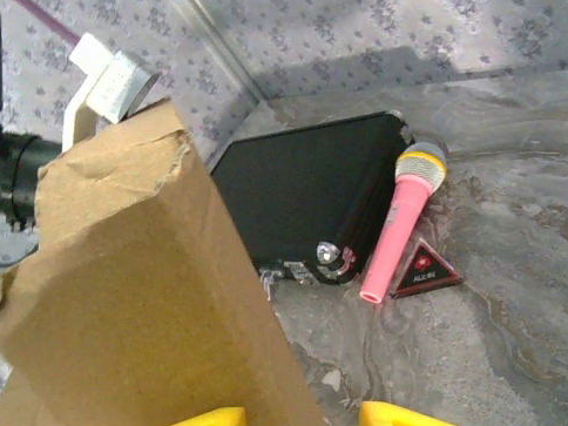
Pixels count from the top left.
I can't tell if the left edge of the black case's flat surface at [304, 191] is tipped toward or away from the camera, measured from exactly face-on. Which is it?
Away
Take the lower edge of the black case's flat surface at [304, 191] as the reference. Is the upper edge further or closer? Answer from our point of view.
Further
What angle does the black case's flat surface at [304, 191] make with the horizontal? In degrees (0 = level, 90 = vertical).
0 degrees
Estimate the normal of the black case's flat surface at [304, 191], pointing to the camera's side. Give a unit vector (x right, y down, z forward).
[-0.55, -0.63, -0.54]
